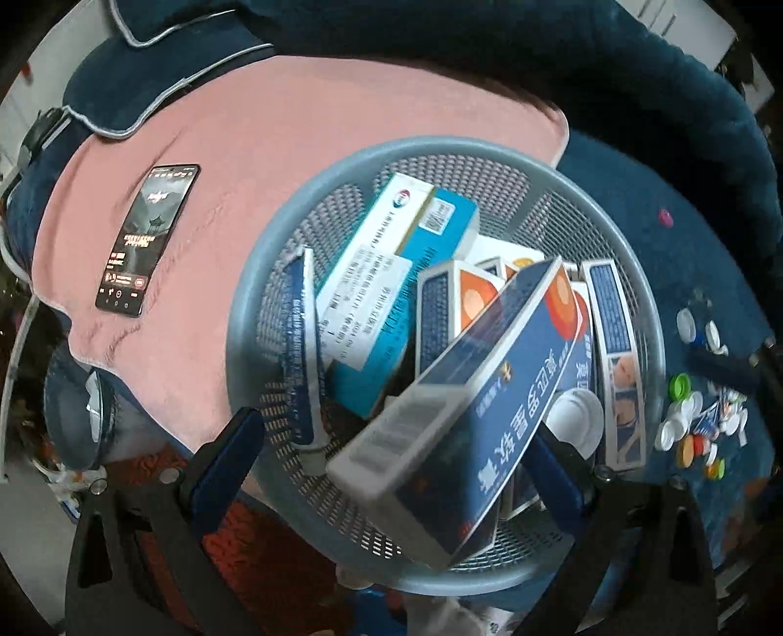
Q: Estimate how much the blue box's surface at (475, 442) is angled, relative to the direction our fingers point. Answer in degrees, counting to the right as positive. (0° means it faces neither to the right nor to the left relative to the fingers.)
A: 34
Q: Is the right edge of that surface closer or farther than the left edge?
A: farther
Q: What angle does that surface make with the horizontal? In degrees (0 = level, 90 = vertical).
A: 24°
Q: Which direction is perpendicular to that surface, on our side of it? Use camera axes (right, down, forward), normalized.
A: (0.54, -0.17, -0.82)
